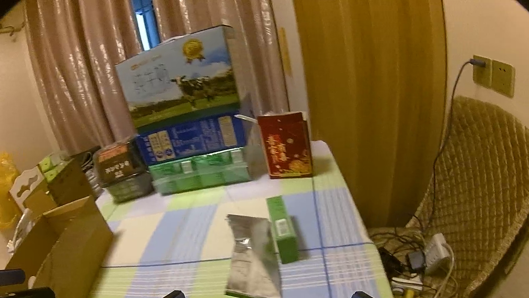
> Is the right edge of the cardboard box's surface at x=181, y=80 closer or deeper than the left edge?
Closer.
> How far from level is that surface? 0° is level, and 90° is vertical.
89 degrees.
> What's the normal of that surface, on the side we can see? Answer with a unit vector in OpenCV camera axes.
(-0.07, 0.42, -0.90)
